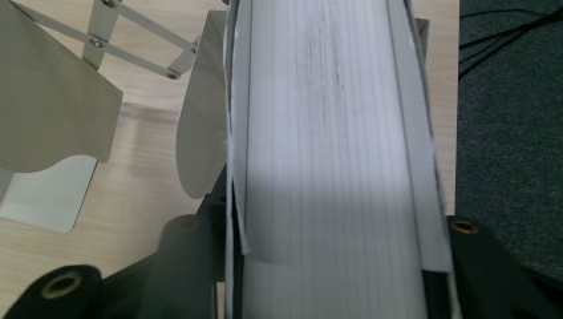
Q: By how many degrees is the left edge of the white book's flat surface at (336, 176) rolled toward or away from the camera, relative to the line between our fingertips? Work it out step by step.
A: Normal (right, down, forward): x=-0.04, y=-0.24, z=-0.97
Line between the fingertips: x=1.00, y=0.01, z=0.01
Result: away by 3°
